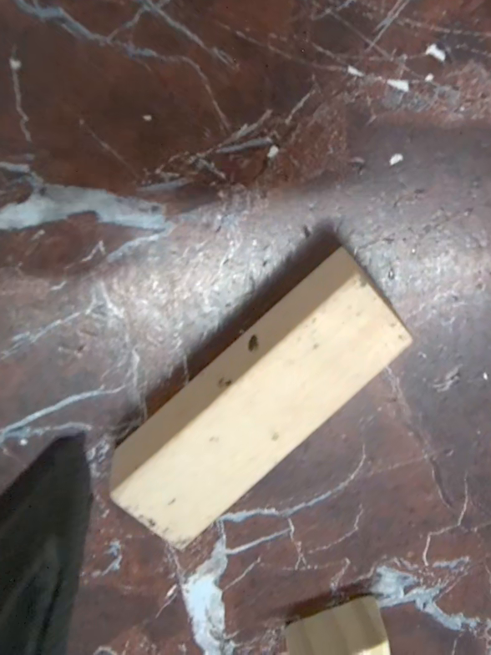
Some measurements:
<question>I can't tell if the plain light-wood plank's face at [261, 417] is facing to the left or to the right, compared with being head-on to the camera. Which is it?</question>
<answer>right</answer>
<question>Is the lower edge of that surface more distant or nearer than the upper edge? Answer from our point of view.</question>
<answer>more distant</answer>
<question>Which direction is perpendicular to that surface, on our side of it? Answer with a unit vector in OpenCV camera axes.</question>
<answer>[0.12, 0.54, -0.83]</answer>
